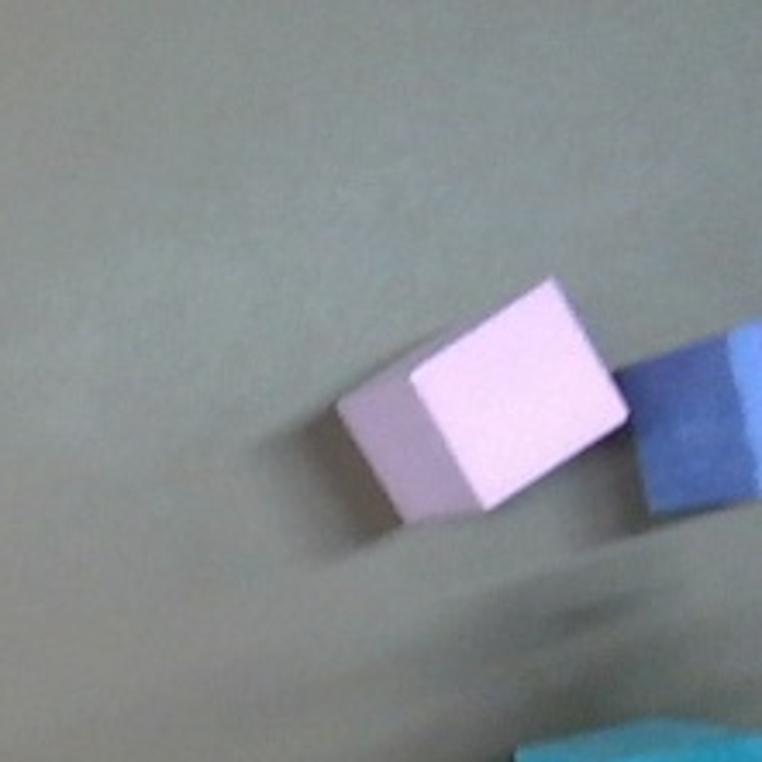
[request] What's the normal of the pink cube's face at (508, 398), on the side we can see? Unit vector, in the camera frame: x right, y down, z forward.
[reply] (0.41, -0.13, -0.90)
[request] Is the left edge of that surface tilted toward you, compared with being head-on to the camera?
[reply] yep
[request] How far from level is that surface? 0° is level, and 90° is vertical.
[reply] 1 degree
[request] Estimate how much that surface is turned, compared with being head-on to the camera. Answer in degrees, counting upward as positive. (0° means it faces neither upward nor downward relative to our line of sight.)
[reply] 7
